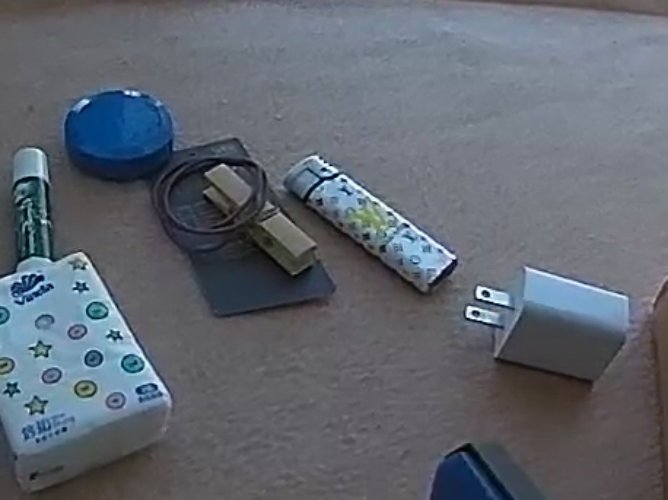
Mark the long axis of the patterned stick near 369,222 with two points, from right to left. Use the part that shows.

446,281 and 290,165

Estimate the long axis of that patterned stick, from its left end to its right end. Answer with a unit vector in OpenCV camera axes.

[0.75, 0.58, -0.32]

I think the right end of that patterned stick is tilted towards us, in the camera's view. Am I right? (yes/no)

Yes

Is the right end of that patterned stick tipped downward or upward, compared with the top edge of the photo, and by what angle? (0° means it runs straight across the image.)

Down by 37°

